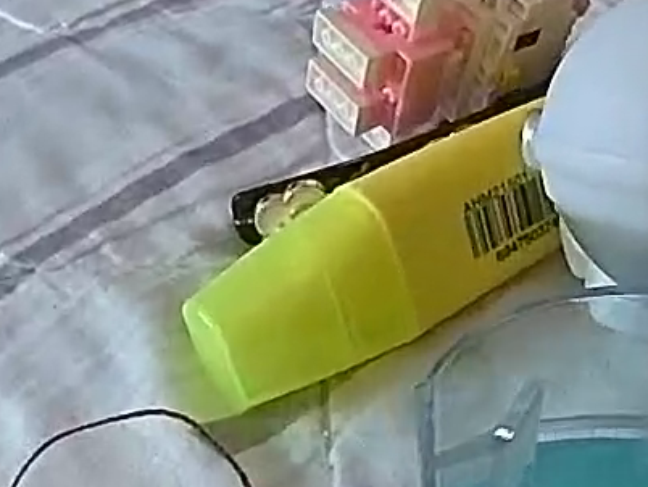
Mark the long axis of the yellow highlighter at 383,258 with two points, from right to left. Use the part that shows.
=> 563,151 and 206,370
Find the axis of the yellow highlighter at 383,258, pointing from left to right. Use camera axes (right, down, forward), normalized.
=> x=0.81, y=-0.49, z=0.32
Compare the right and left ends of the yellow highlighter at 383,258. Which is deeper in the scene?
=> Right.
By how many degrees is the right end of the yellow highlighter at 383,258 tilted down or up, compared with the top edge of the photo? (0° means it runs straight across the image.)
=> Up by 31°.
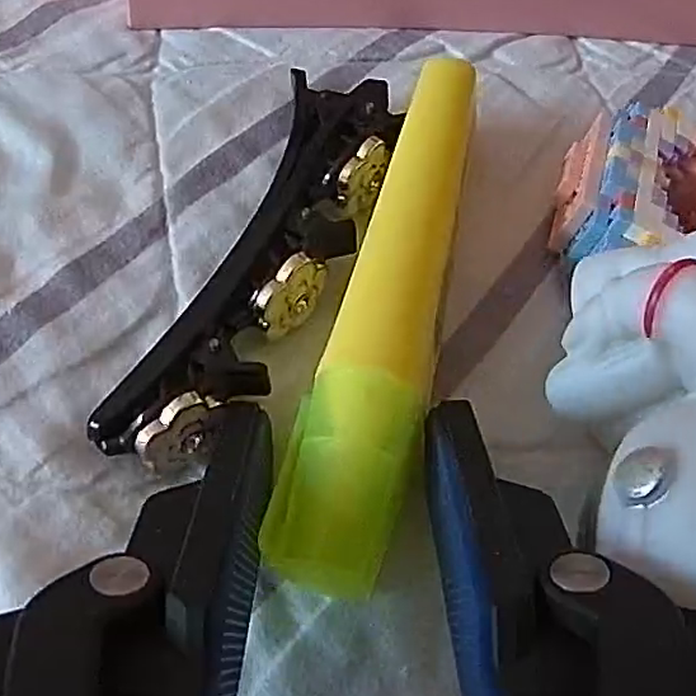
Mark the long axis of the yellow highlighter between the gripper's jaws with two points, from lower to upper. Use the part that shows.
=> 312,590 and 457,59
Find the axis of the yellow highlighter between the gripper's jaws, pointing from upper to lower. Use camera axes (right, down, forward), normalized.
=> x=-0.25, y=0.83, z=-0.49
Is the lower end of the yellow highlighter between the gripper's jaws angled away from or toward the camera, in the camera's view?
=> Toward.
